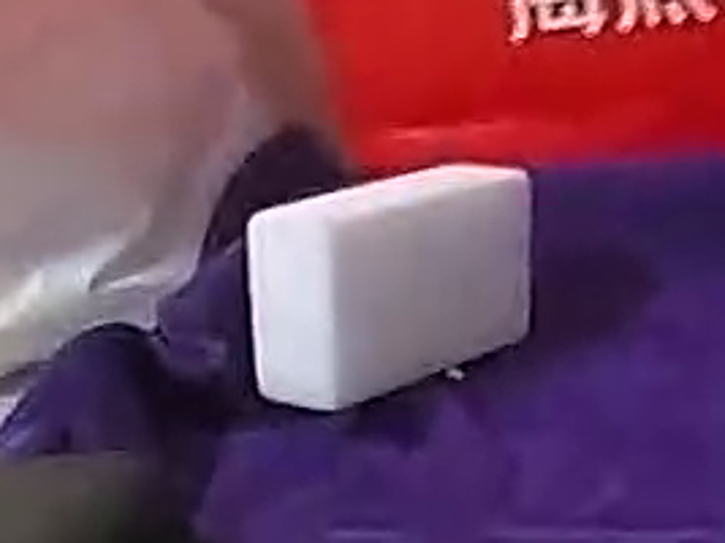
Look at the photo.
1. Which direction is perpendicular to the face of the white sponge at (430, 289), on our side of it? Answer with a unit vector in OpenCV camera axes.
x=0.70, y=0.06, z=-0.71
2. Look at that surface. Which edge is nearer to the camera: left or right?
left
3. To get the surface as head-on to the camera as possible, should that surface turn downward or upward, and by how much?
turn it 6 deg up
